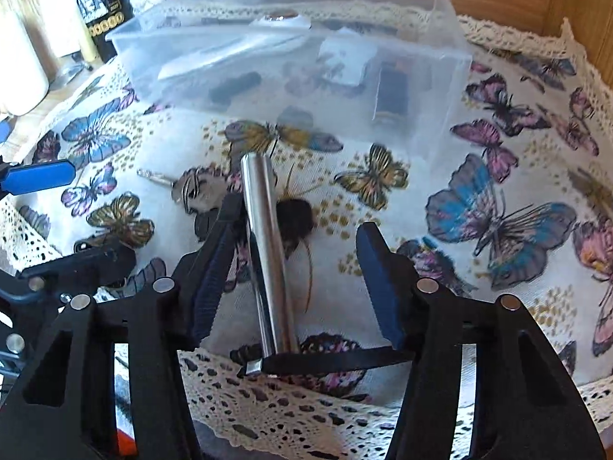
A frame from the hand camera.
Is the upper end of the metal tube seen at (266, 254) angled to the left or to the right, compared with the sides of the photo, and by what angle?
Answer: 7° left.
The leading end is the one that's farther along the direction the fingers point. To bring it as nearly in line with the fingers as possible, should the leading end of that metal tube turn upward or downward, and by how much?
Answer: Turn it 40° down.
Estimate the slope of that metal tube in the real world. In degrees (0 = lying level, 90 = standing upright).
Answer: 7°.
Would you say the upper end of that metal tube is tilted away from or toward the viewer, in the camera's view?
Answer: Away.
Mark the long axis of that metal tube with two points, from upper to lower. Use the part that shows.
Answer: (255, 152) and (280, 355)
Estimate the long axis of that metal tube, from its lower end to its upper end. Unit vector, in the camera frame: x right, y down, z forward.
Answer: x=-0.17, y=-0.92, z=0.35
